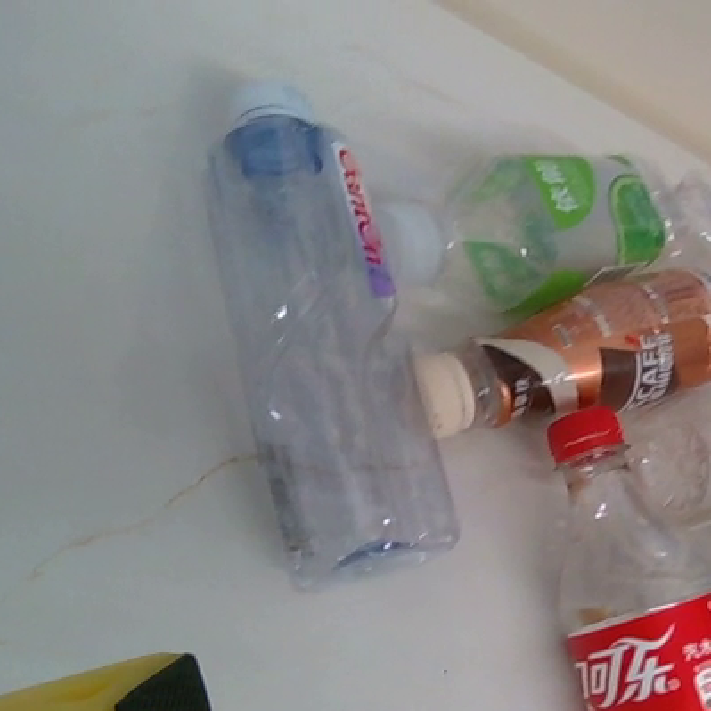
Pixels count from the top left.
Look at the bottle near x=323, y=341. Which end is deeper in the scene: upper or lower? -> Upper
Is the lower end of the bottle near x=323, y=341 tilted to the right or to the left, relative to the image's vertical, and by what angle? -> Right by 13°
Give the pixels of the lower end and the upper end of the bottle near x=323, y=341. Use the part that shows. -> x=377, y=572 and x=263, y=83
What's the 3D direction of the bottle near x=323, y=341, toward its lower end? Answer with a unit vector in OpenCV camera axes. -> [0.21, 0.92, -0.34]
